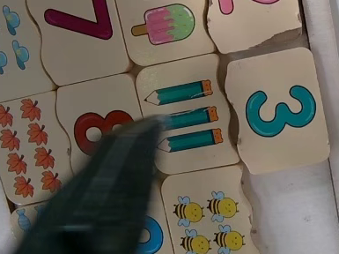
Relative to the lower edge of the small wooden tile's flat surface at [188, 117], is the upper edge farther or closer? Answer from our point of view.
closer
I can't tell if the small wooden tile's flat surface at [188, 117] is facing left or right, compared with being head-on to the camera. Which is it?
left
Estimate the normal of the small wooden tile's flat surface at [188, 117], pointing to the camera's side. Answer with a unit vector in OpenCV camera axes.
(-0.28, 0.22, -0.93)
